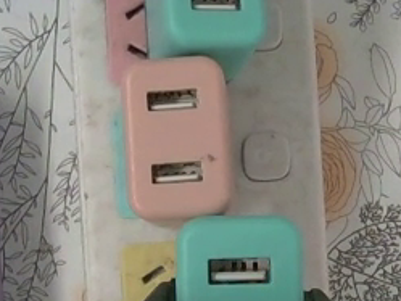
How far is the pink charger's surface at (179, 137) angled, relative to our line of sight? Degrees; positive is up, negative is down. 8
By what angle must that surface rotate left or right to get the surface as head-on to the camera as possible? turn it 4° right
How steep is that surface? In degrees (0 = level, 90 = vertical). 4°
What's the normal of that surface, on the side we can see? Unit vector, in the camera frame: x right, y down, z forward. [-0.05, -0.11, -0.99]
